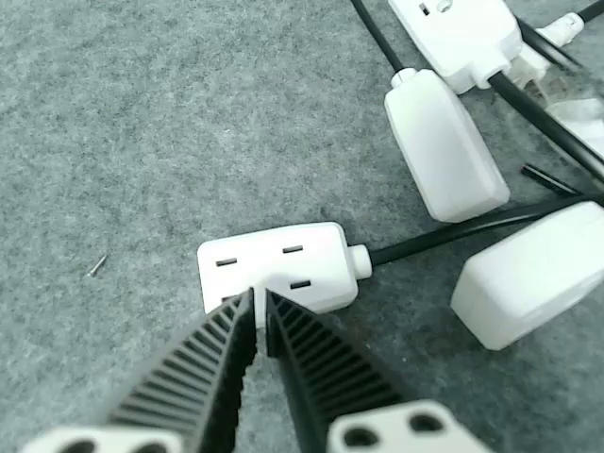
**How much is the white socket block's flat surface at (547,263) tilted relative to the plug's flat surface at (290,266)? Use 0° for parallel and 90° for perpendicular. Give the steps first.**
Normal (right, down, forward): x=-0.18, y=-0.41, z=-0.89
Other normal: x=0.02, y=-0.26, z=-0.97
Result: 15 deg

